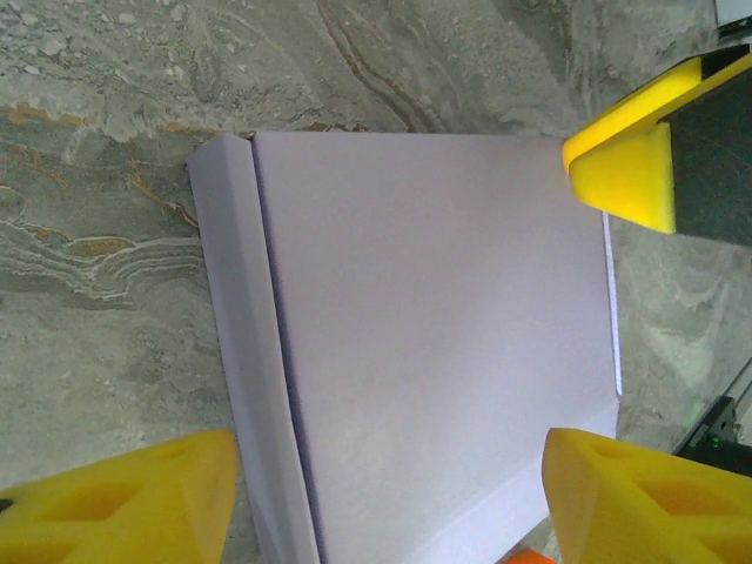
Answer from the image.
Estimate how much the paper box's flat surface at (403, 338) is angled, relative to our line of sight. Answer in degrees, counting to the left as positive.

-40

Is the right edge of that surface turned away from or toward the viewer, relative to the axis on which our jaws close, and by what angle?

Away by 38 degrees.

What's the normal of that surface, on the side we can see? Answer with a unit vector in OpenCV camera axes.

x=0.59, y=-0.01, z=-0.81

